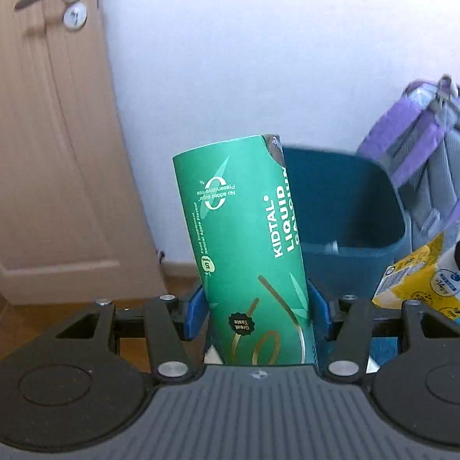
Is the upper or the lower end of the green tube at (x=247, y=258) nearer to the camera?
the upper end
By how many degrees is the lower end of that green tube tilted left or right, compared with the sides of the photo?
right by 13 degrees
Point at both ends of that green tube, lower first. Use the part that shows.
(x=274, y=373) and (x=222, y=141)
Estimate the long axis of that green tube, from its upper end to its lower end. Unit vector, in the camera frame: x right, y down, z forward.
(0.22, 0.97, 0.09)
